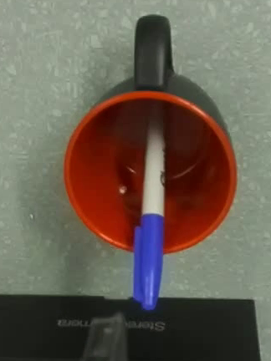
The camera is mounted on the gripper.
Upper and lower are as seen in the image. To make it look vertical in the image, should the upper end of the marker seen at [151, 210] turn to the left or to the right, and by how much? turn it 4 degrees left
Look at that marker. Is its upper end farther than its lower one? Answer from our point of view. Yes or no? yes
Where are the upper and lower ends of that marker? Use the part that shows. [158, 107] and [144, 309]
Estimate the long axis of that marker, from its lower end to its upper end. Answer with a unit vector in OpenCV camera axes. (0.07, -0.89, 0.46)
